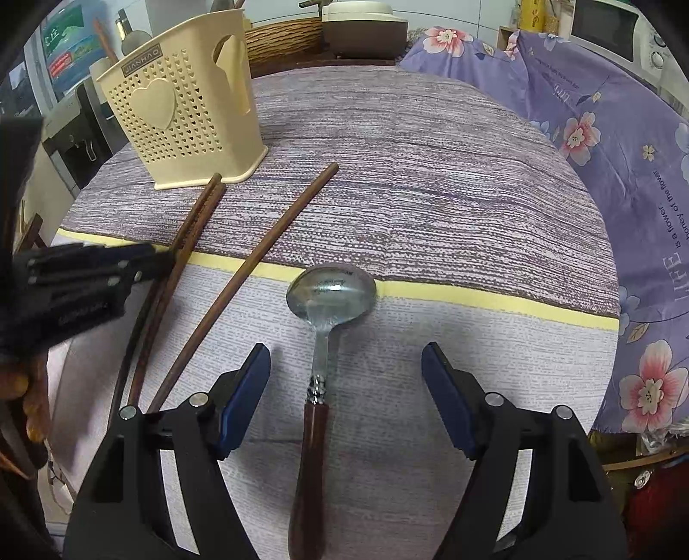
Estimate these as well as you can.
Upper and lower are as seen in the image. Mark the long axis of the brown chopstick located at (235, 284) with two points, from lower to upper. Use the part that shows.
(151, 414) and (337, 164)

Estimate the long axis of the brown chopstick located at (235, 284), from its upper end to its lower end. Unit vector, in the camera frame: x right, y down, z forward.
[-0.46, 0.77, -0.44]

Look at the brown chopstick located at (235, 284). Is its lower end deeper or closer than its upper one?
Closer

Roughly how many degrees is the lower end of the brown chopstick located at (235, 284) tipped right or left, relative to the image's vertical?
Left by 37°

